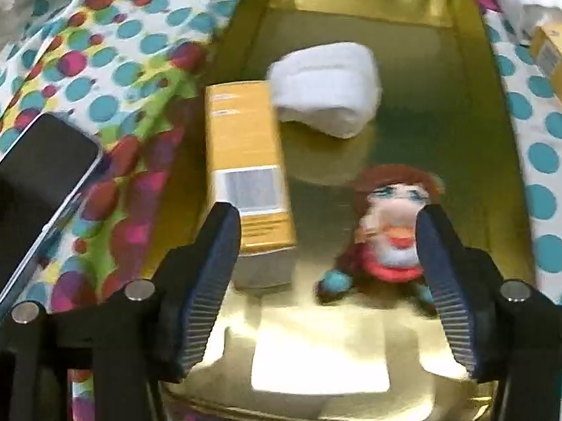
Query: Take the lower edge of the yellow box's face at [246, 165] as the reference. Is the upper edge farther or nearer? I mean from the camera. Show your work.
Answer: Normal (right, down, forward): [-0.03, -0.43, -0.90]
Result: farther
